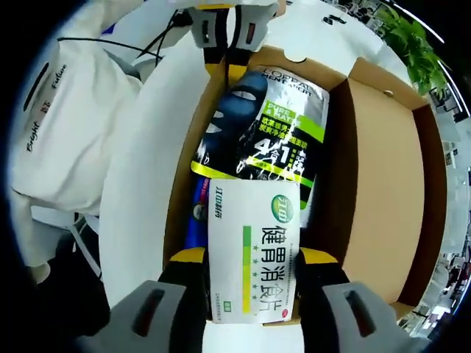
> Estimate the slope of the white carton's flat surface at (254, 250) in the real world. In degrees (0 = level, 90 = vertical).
7 degrees
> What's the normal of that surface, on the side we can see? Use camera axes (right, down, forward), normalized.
[-0.01, -0.26, -0.96]
